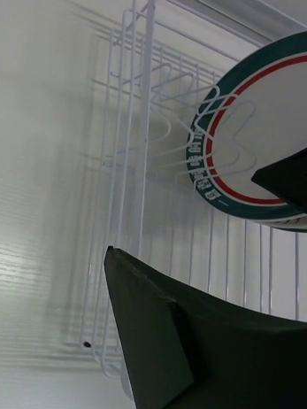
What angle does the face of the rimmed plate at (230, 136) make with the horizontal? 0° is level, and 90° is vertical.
79 degrees
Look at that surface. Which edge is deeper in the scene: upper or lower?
The upper edge
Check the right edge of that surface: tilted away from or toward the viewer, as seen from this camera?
Toward the viewer
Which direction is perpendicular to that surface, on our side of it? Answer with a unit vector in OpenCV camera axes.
(-0.61, -0.14, -0.78)
